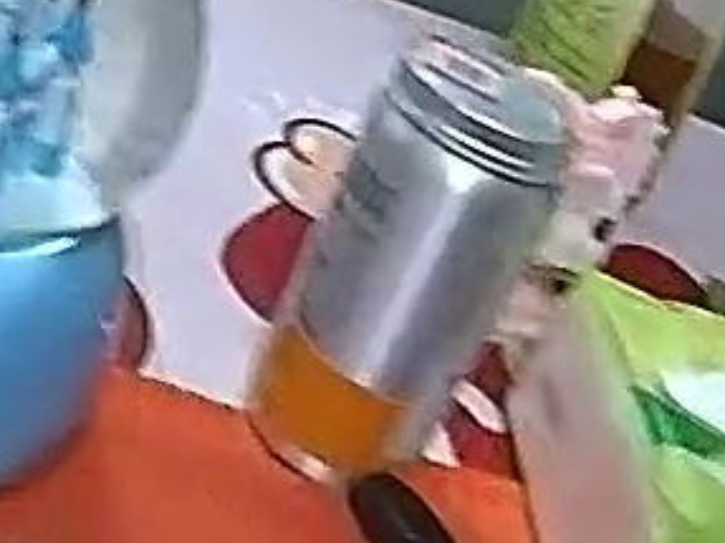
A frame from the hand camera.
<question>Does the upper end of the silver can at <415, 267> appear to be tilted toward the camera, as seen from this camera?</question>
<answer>yes</answer>
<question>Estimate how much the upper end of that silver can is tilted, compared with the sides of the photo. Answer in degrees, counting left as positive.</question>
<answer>-26</answer>
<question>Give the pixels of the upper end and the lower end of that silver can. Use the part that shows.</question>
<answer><512, 59> and <308, 472></answer>
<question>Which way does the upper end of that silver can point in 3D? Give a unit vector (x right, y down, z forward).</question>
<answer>(0.43, -0.81, -0.39)</answer>
